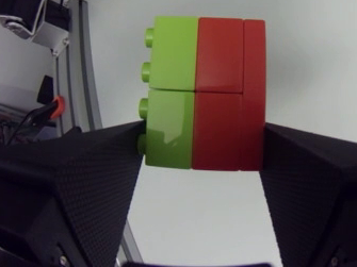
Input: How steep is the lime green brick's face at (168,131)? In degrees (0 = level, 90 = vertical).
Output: 29°.
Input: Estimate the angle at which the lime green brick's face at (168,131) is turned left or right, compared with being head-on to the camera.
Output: 10° left.
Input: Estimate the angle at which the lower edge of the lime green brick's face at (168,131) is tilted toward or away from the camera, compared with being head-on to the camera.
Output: 6° away.
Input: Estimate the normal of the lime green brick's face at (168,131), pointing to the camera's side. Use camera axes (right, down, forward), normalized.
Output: x=-0.14, y=0.11, z=-0.98
